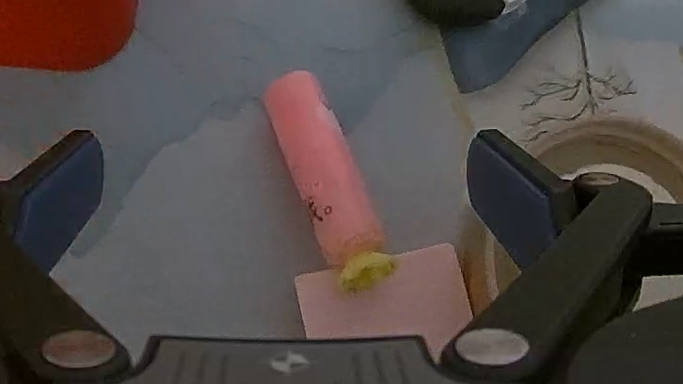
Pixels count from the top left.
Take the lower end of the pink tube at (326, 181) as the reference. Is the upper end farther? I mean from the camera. Yes.
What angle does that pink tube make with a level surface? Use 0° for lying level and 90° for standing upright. 8°.
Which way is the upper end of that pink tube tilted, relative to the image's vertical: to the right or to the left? Left.
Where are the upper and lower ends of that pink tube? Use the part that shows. (286, 74) and (368, 286)
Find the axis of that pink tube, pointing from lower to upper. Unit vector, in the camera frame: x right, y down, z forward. (-0.34, -0.87, 0.36)
